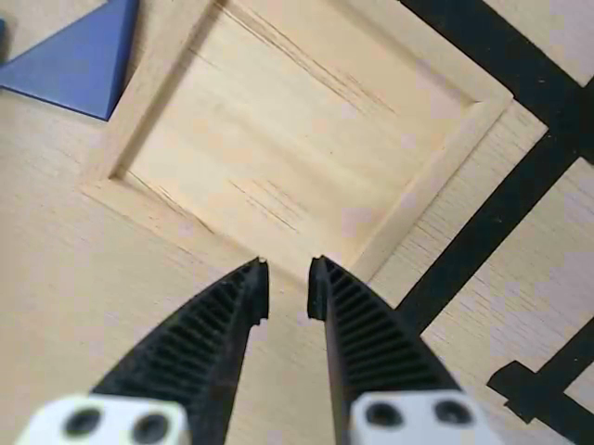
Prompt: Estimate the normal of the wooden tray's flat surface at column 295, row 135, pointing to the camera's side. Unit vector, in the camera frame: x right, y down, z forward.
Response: (0.03, 0.31, -0.95)

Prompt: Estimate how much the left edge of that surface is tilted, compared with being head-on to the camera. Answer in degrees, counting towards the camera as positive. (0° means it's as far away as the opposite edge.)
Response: 1

